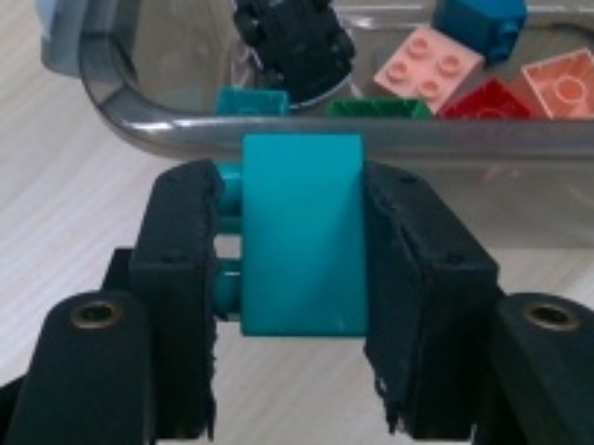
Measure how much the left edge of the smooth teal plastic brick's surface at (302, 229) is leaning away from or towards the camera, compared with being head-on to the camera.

5° towards the camera

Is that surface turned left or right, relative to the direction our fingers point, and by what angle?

1° left

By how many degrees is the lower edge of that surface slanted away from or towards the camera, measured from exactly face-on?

18° towards the camera

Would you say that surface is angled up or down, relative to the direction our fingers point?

up

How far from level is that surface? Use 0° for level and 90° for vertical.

6°

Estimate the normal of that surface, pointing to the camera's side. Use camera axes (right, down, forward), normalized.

x=0.08, y=-0.31, z=-0.95

